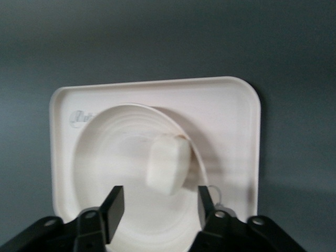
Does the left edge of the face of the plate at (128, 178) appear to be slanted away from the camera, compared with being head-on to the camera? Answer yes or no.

Yes.

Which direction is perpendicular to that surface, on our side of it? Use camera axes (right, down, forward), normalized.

x=-0.39, y=0.04, z=-0.92

